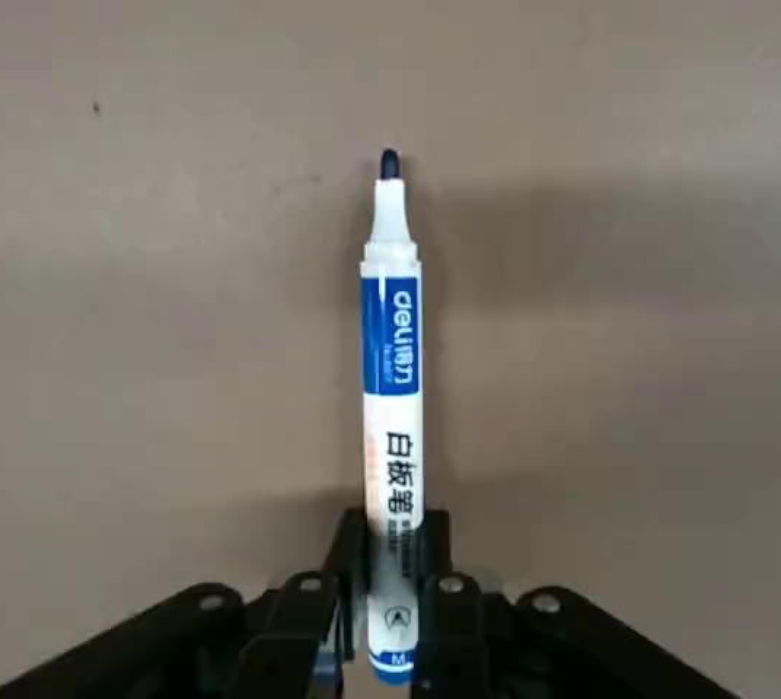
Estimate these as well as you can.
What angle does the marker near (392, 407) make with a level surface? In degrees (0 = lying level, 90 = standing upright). 6 degrees
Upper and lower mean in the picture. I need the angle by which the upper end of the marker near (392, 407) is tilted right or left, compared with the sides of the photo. 1 degree left
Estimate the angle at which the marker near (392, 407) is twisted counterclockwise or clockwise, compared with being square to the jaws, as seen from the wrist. 0 degrees
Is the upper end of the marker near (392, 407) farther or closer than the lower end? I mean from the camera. closer
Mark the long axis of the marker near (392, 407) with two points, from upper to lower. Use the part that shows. (387, 150) and (398, 683)
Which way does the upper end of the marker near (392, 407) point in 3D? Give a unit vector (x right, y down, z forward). [-0.02, -1.00, -0.10]
